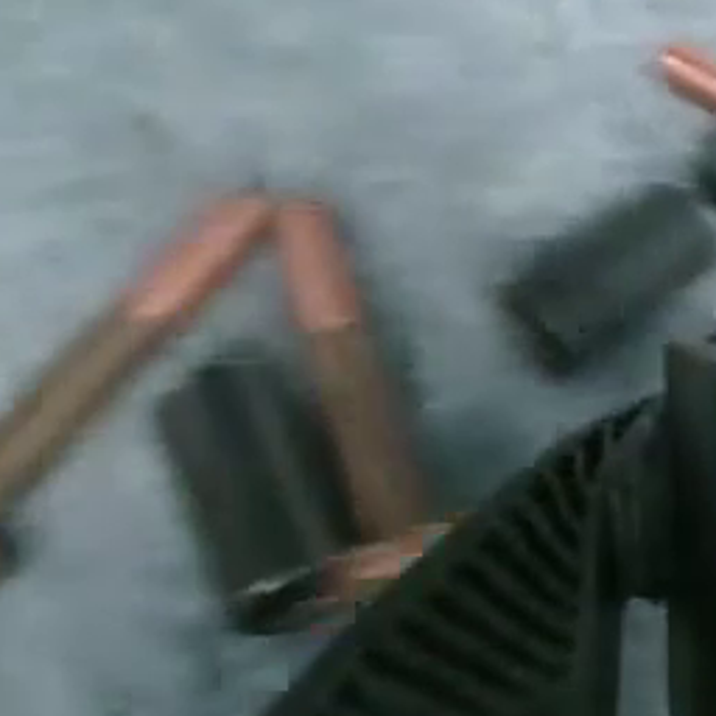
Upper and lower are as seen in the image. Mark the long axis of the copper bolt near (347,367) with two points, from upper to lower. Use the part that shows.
(294,198) and (399,536)
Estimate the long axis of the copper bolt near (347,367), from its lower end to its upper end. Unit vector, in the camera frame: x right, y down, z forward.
(-0.26, -0.82, 0.51)
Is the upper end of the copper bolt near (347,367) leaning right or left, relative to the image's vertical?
Left
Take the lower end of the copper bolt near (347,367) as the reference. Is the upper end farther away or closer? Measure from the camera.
Farther away
